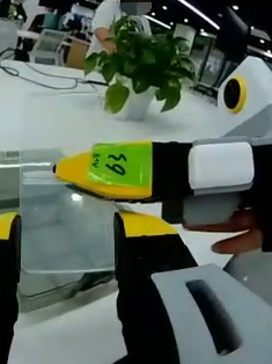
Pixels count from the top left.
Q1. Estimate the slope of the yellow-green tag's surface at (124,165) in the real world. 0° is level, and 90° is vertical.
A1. 58 deg

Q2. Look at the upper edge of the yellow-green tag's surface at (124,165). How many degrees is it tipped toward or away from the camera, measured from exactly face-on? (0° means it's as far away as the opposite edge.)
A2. 7 deg away from the camera

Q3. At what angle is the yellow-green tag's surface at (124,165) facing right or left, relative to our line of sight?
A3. 4 deg left

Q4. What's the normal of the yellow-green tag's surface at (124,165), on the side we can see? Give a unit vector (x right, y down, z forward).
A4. (-0.02, -0.06, -1.00)

